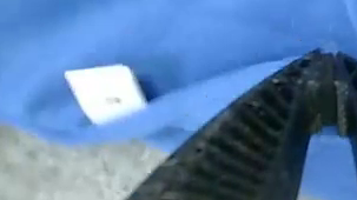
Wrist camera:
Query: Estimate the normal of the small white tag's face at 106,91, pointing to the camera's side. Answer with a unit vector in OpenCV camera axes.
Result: (-0.34, 0.39, -0.86)
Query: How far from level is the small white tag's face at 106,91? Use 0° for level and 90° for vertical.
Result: 6 degrees
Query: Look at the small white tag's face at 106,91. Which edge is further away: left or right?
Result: Left
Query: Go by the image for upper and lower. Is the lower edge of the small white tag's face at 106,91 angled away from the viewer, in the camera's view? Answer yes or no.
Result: Yes
